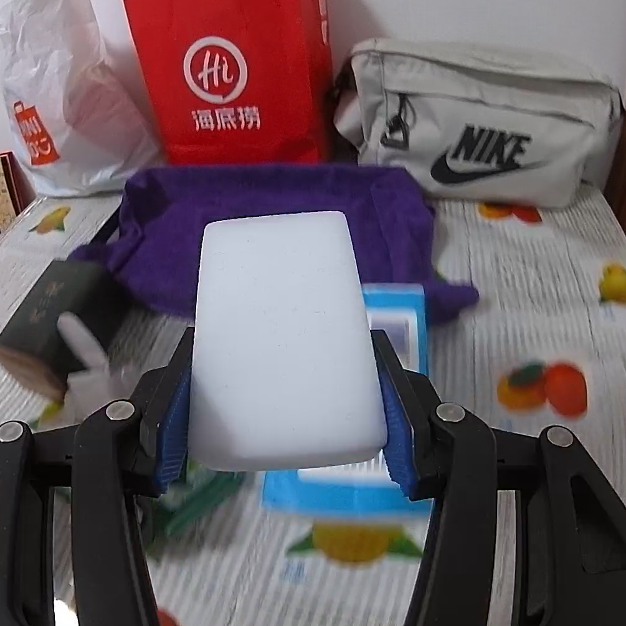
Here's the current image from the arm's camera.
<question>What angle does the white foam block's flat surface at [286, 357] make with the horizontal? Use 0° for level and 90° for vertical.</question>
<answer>12°.</answer>
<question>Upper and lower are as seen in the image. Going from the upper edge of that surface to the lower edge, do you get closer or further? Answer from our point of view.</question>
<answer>Closer.</answer>
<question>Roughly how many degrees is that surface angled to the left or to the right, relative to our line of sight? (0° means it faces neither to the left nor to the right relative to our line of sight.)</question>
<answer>Left by 4°.</answer>
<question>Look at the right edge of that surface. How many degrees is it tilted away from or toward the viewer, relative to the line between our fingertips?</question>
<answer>Toward by 4°.</answer>
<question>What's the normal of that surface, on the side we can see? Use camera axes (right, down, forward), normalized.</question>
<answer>x=-0.01, y=-0.46, z=-0.89</answer>
